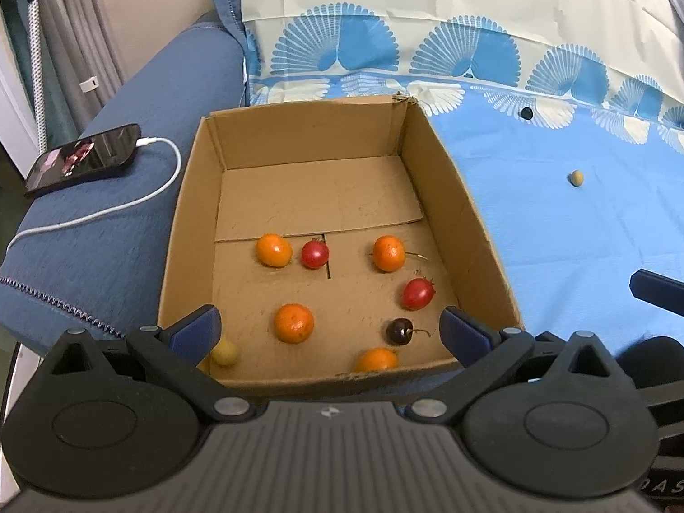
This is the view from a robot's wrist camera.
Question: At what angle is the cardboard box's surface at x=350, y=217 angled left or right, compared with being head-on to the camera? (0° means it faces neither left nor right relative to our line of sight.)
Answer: 2 degrees right

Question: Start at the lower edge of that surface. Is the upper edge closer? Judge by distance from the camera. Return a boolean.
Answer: false

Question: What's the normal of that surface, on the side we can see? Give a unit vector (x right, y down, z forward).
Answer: x=0.01, y=-0.54, z=-0.84

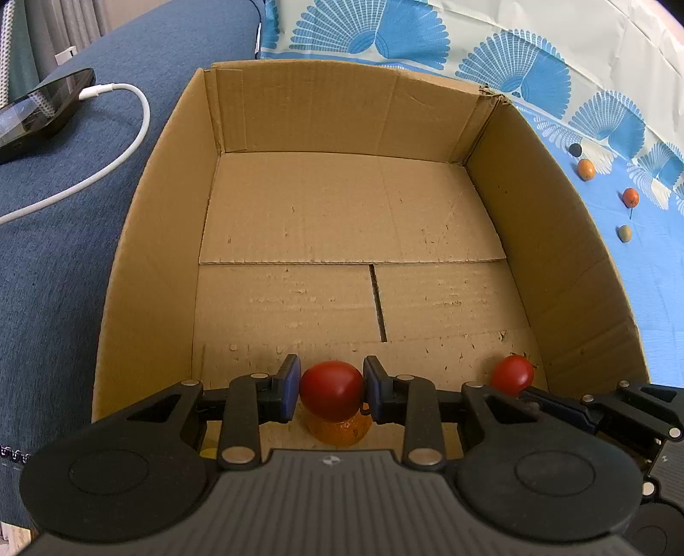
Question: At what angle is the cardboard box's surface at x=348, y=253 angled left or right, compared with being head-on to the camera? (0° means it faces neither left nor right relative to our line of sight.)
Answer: 11 degrees right

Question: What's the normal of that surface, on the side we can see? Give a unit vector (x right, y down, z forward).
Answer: x=0.14, y=-0.46, z=-0.88

